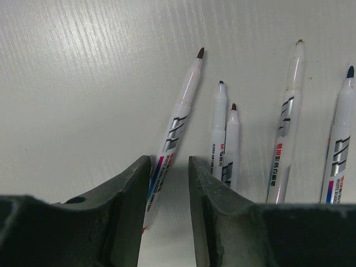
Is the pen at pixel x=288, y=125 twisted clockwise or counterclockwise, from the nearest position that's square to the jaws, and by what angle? clockwise by 7 degrees
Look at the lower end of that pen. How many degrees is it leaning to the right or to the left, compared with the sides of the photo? to the left by 10 degrees
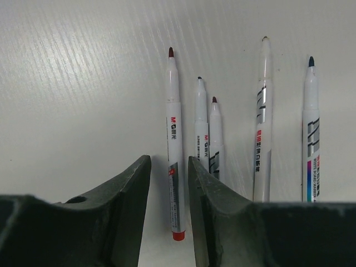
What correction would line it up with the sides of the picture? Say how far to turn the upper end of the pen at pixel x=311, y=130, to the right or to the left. 0 degrees
